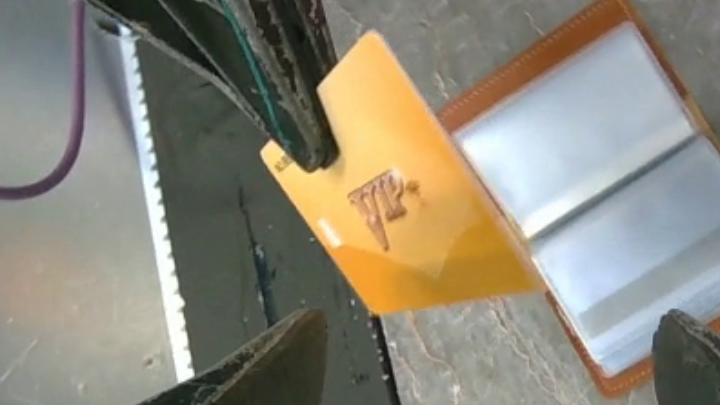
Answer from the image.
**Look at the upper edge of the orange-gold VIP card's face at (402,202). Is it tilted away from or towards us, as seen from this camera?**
towards us

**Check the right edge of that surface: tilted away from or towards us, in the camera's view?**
towards us

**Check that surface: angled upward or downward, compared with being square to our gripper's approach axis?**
upward

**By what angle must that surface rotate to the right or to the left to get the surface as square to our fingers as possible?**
turn it to the right by 41°

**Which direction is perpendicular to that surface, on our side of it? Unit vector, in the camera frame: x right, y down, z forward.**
[-0.74, 0.45, -0.50]

